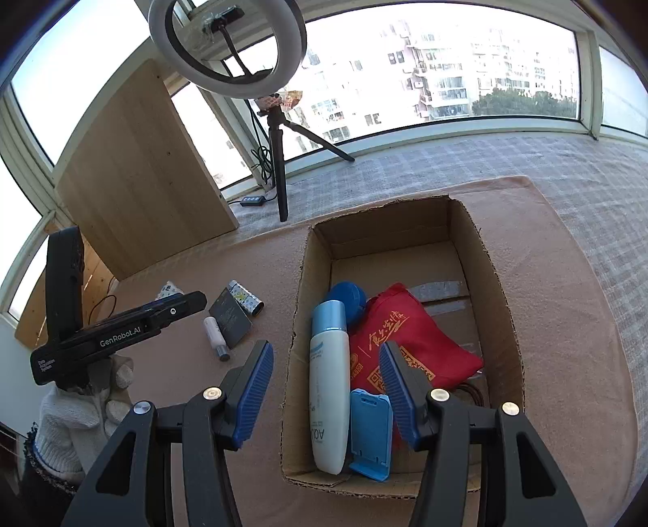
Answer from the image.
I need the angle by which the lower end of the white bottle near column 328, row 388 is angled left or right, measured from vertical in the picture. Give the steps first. Ends: lower column 328, row 474; upper column 328, row 300
Result: 0 degrees
